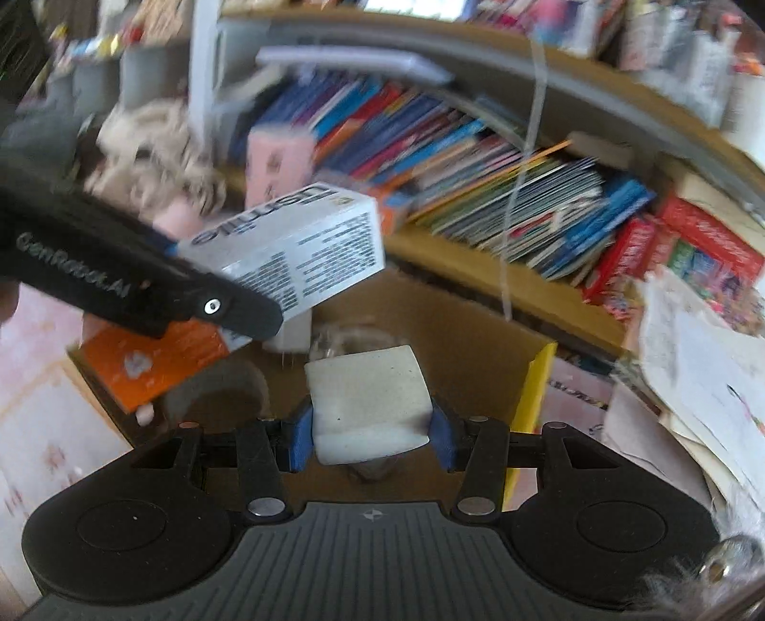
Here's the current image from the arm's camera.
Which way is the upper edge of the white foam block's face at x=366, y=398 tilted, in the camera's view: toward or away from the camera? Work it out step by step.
Normal (right, down, forward): [-0.02, -0.73, -0.69]
Result: away

